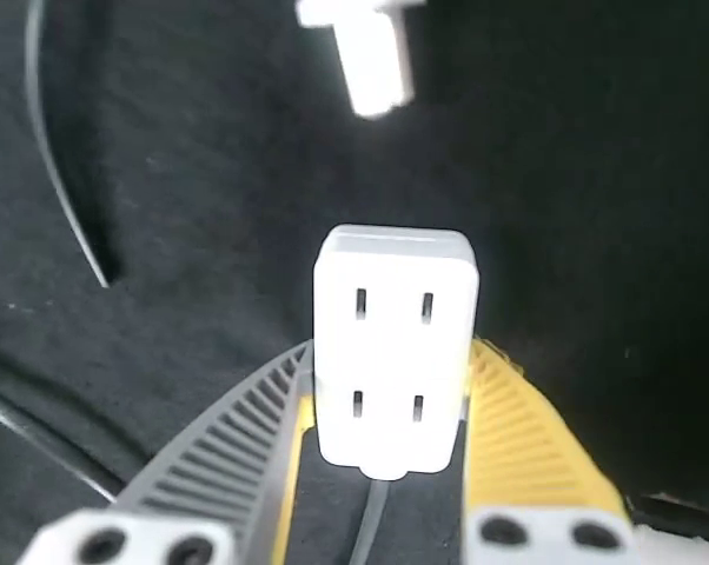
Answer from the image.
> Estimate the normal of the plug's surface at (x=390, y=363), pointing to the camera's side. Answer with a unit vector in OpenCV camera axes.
(-0.13, 0.40, -0.91)
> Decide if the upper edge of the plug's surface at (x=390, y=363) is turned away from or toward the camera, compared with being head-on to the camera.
toward
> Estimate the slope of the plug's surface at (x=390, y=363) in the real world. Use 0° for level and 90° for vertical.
3°
